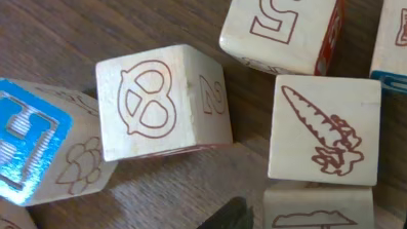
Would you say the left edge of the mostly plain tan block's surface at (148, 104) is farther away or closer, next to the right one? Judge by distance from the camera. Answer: Farther away
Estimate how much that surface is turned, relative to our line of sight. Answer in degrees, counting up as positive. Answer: 4
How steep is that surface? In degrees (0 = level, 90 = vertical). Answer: 4°
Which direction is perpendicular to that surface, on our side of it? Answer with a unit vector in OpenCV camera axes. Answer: [-0.44, -0.03, -0.90]
